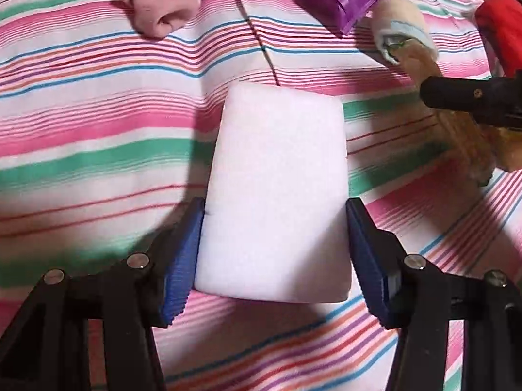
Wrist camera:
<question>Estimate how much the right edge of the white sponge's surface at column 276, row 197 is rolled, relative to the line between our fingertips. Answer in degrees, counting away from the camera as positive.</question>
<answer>8</answer>
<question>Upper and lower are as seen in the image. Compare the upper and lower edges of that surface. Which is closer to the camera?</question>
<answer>The lower edge.</answer>
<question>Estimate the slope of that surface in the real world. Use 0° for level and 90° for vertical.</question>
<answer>9 degrees.</answer>
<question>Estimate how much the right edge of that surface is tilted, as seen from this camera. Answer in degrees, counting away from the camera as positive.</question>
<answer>10</answer>
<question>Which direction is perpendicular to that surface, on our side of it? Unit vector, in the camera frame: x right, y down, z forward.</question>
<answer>[0.11, -0.29, -0.95]</answer>
